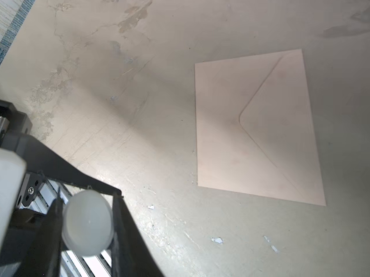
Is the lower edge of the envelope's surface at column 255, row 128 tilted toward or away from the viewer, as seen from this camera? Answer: toward
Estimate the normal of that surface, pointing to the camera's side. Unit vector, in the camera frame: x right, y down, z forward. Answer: x=-0.11, y=-0.09, z=-0.99
